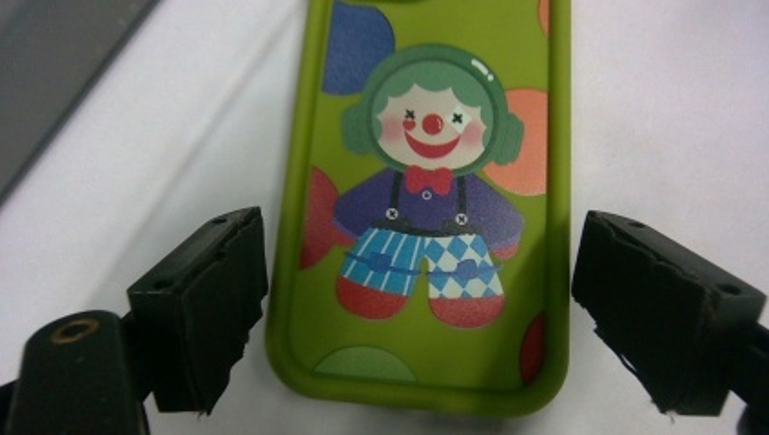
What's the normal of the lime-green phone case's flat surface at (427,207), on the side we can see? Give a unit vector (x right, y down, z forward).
x=-0.02, y=-0.17, z=-0.98
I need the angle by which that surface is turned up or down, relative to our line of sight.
up by 11 degrees
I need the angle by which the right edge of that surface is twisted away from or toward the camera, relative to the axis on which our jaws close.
toward by 1 degree
